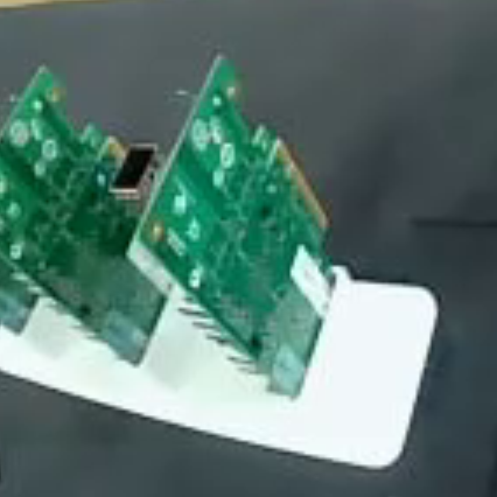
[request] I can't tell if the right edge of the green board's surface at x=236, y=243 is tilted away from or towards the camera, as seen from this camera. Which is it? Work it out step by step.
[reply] Normal (right, down, forward): [0.85, 0.12, -0.51]
Result: away from the camera
